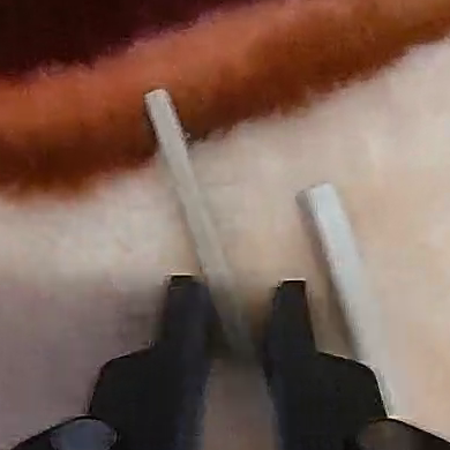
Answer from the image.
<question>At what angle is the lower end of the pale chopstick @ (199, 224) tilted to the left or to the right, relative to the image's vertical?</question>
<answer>19° to the right</answer>
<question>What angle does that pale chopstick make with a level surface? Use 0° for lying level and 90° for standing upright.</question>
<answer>0°</answer>
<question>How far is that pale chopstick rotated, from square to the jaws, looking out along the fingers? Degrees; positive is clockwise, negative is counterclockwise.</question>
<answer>-22</answer>
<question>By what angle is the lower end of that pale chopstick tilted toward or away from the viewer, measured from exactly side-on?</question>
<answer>5° toward the viewer</answer>
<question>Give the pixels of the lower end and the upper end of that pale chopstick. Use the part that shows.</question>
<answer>(246, 358) and (154, 90)</answer>
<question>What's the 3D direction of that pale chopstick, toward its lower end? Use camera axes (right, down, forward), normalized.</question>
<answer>x=0.33, y=0.94, z=-0.06</answer>
